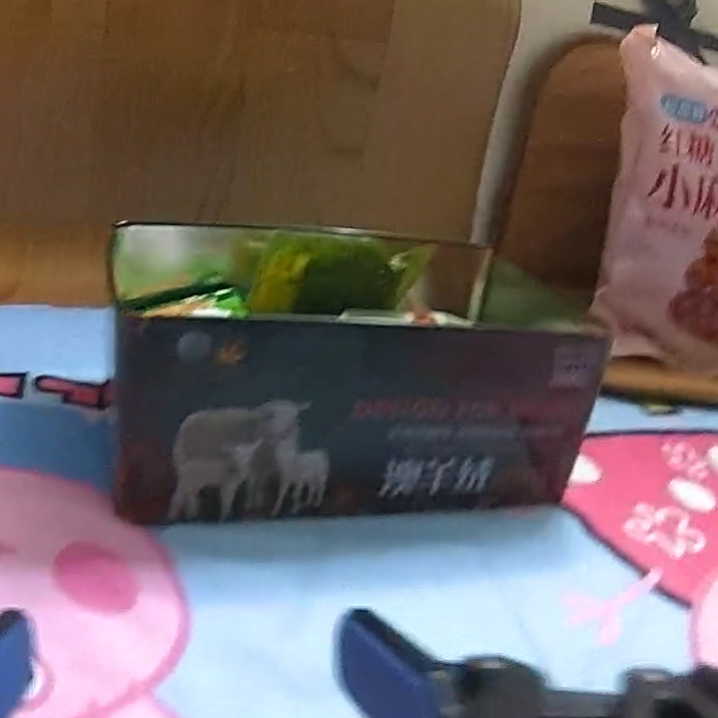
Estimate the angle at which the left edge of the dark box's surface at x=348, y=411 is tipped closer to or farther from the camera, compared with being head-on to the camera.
21 degrees closer
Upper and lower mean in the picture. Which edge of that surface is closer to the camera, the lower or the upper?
Upper
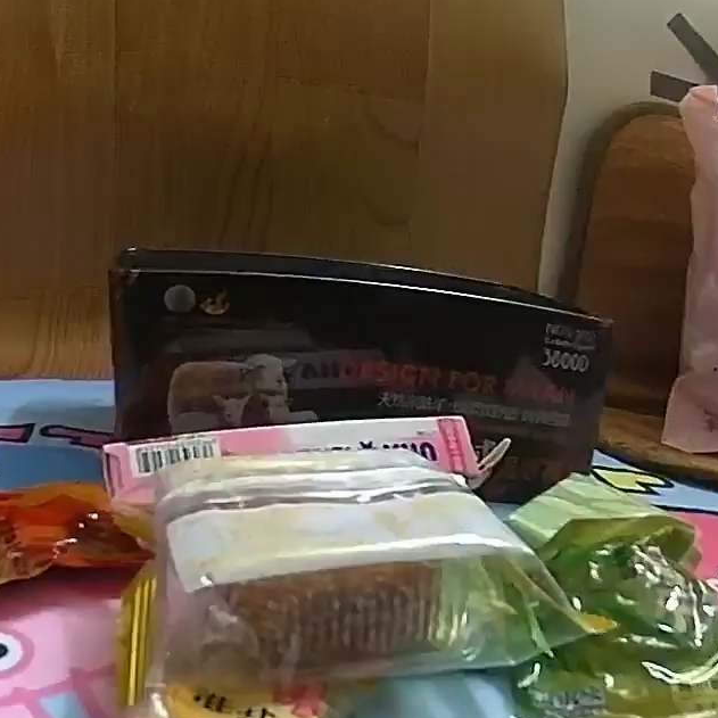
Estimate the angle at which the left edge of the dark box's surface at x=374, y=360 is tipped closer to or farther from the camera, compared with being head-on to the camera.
15 degrees closer
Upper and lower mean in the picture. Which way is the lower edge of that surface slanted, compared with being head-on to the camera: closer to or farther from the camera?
Farther
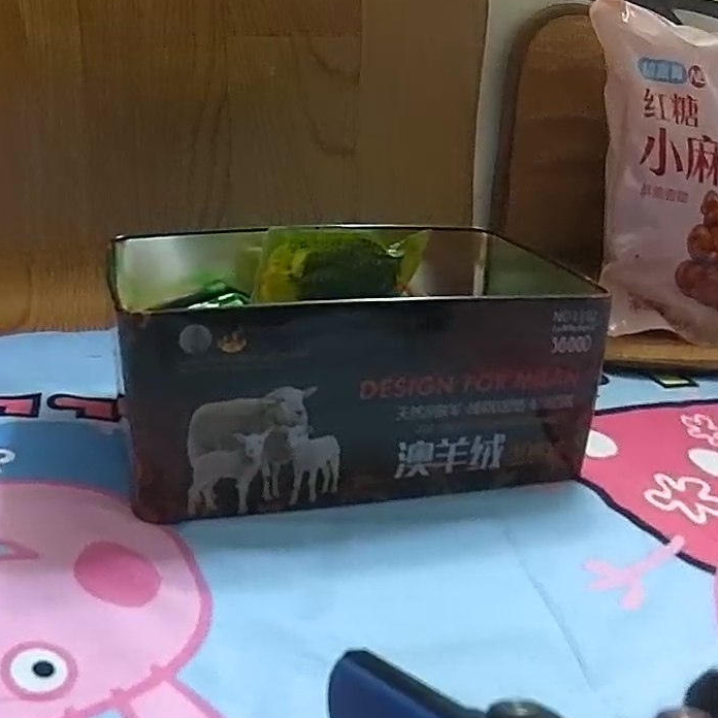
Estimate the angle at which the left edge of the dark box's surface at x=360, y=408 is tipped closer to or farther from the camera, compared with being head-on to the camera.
21 degrees closer
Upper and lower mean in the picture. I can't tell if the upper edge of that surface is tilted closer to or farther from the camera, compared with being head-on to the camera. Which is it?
Closer
